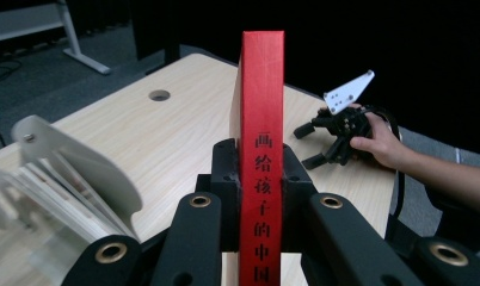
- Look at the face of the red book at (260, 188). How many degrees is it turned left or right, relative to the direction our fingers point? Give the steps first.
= Normal (right, down, forward): [0.10, -0.07, -0.99]
Fingers: [-0.05, -0.30, 0.95]
Result: 3 deg right.
